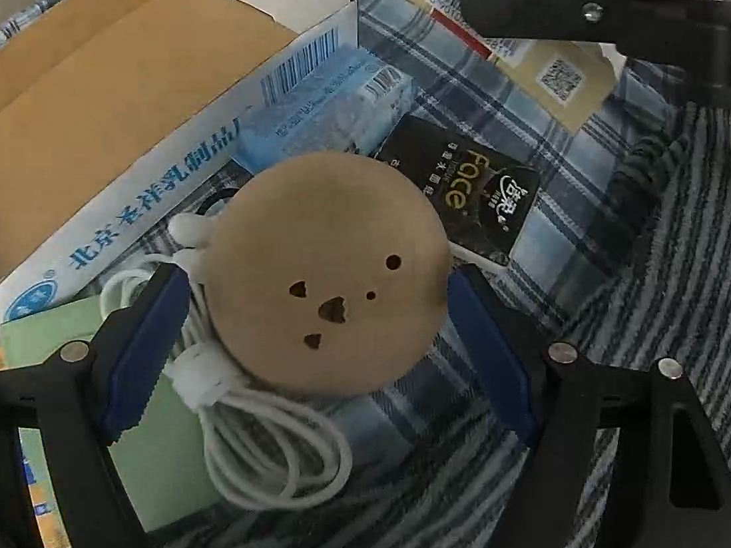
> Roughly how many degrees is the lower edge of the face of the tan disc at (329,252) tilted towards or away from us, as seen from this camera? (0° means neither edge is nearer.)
4 degrees away from us
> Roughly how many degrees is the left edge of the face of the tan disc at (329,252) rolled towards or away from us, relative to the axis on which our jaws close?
2 degrees away from us
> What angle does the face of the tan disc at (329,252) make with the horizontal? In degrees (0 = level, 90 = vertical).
26 degrees
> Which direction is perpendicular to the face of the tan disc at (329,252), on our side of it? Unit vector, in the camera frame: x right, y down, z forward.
[0.09, 0.12, -0.99]
